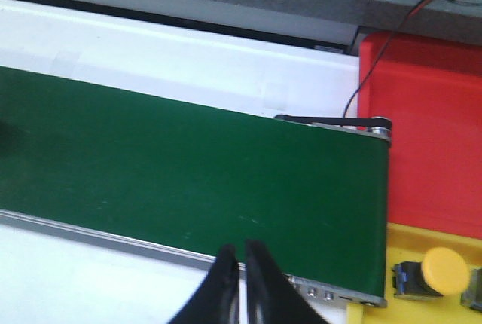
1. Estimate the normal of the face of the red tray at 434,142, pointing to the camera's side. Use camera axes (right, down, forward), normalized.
x=0.03, y=-0.43, z=-0.90
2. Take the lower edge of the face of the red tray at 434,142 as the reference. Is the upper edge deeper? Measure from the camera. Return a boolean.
true
